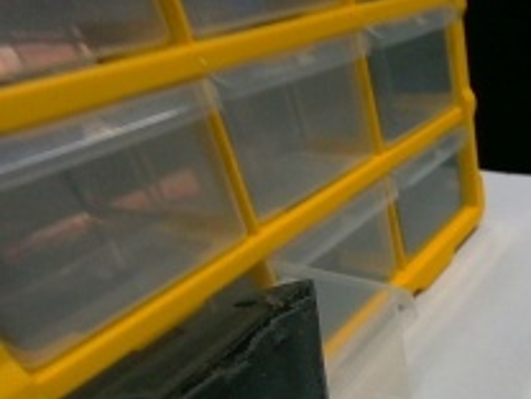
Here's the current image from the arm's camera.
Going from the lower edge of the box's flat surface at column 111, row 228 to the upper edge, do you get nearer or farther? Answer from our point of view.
Nearer.
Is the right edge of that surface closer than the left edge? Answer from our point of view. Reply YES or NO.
NO
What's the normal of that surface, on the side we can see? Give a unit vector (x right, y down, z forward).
[0.72, 0.09, -0.69]
